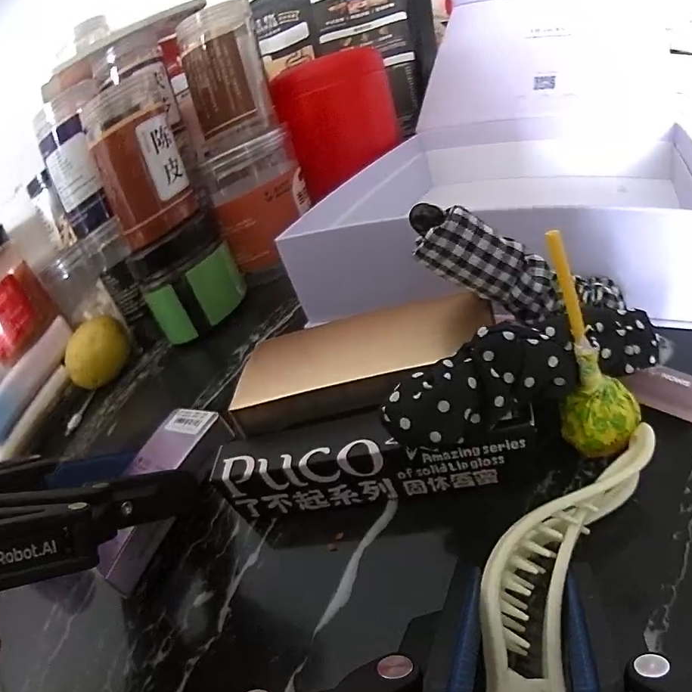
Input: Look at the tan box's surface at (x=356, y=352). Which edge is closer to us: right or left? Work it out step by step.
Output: Normal (right, down, forward): (-0.34, -0.78, -0.53)
Result: the right edge
